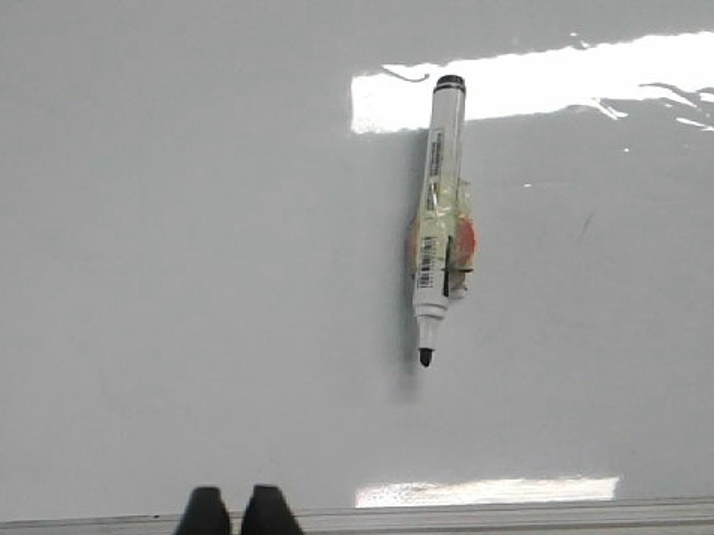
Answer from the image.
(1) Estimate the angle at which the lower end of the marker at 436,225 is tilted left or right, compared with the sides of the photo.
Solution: 5 degrees left
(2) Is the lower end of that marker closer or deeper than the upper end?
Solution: closer
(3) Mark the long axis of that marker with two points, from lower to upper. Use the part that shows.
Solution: 424,366 and 451,75
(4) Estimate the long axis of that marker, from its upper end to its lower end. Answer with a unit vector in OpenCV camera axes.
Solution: [-0.10, 0.94, -0.33]
